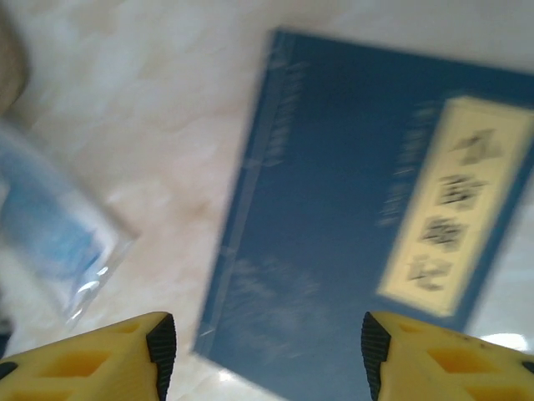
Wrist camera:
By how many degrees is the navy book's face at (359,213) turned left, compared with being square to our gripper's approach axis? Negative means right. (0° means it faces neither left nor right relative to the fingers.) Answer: 20
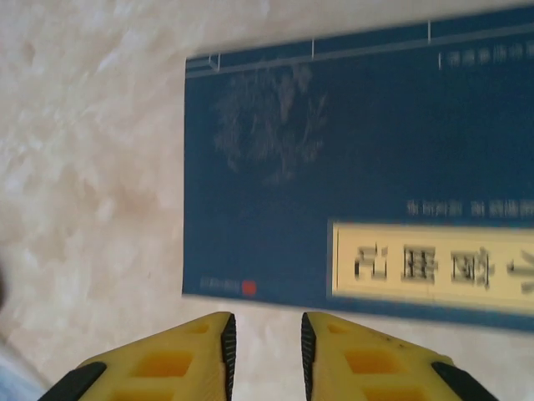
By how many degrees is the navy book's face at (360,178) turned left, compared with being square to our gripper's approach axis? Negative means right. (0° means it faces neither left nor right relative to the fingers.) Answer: 22
